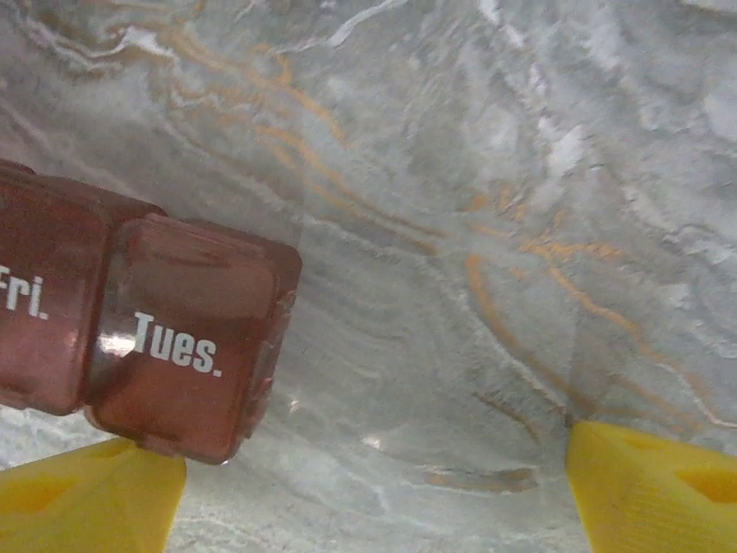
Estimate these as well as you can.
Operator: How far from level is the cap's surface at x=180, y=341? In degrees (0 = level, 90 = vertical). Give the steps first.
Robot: Normal (right, down, forward): (-0.05, 0.16, -0.99)
Up: (-0.07, 0.17, -0.98)
Result: 1 degree.
